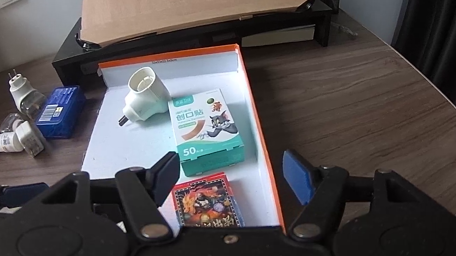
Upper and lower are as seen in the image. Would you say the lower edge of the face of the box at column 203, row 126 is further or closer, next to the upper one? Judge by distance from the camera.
closer
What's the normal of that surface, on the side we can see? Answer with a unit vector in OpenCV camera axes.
x=-0.07, y=-0.66, z=-0.75
